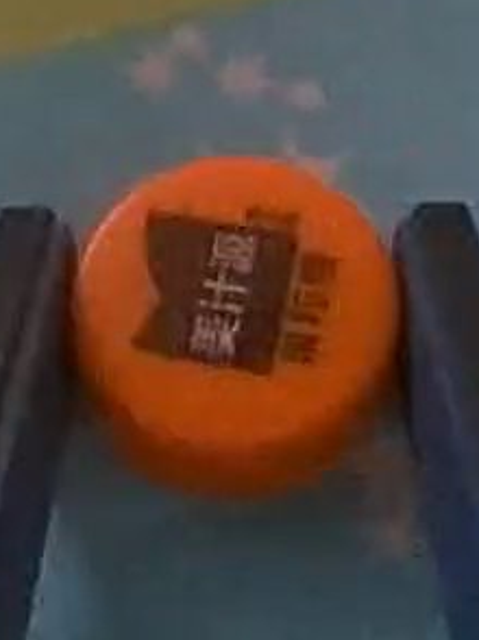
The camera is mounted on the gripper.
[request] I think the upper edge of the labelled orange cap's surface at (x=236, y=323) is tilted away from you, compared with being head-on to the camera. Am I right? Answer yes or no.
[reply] Yes.
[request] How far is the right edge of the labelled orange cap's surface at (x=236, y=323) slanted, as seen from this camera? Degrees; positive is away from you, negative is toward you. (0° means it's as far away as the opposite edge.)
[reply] 0
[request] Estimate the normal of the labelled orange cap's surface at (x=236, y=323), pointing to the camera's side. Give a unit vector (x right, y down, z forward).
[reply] (0.00, -0.35, -0.94)
